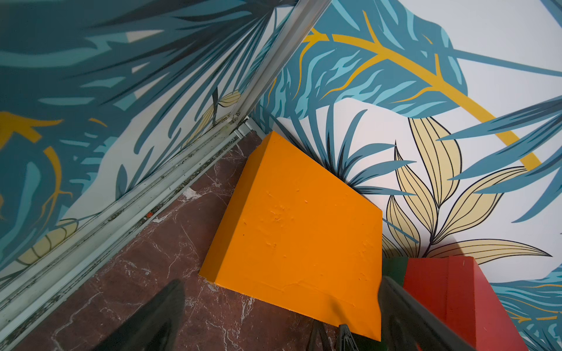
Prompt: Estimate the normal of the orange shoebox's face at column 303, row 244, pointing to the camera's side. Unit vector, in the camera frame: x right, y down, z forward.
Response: [0.54, -0.29, -0.79]

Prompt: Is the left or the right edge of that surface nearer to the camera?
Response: the left edge

